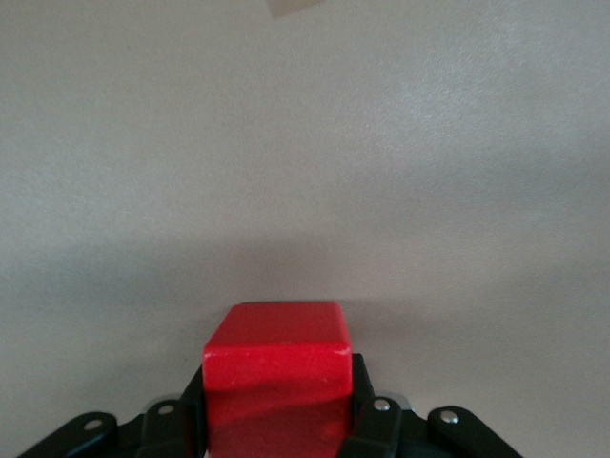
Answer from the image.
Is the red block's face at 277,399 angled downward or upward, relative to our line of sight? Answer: Downward
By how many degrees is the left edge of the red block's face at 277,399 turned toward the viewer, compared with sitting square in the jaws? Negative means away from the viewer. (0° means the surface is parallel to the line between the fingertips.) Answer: 0
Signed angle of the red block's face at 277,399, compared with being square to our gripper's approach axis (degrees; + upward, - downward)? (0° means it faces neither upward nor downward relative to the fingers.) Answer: -2
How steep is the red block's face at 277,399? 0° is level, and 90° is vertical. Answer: 1°
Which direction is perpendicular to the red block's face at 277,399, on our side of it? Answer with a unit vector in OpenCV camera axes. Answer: [0.00, 0.12, -0.99]
